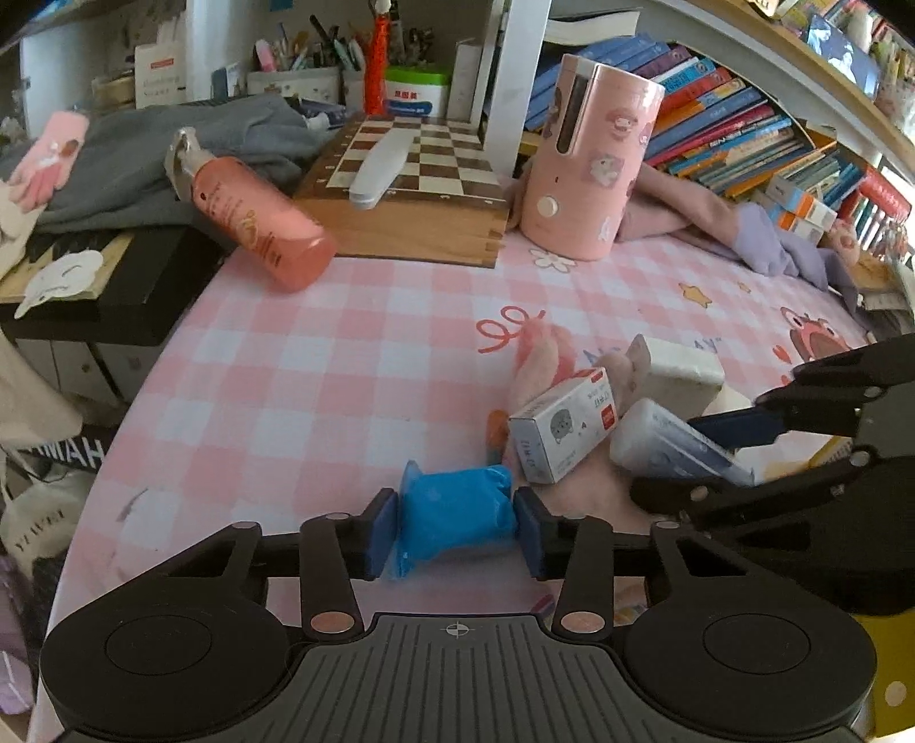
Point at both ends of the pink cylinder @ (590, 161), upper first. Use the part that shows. (618, 68) and (559, 254)
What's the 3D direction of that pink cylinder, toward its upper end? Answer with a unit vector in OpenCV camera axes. x=0.15, y=-0.69, z=-0.71
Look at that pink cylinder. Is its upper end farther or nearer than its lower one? Nearer.
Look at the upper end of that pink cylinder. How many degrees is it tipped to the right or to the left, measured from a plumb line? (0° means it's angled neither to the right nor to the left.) 0°.
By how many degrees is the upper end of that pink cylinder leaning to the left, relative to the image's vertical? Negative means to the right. -18
